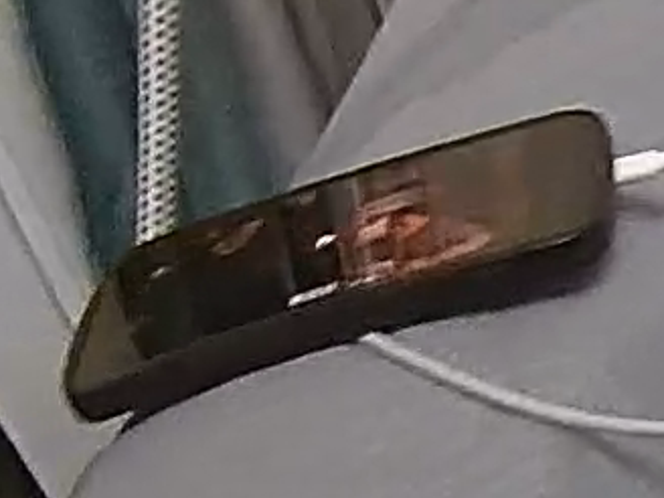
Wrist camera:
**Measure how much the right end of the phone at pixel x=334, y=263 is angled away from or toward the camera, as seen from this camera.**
13° toward the camera.

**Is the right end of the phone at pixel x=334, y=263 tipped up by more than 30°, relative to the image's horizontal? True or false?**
False.

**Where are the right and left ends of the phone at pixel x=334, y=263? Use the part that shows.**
x=618, y=181 and x=58, y=364

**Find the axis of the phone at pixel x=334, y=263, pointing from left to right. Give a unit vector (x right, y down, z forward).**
(0.94, -0.25, -0.22)

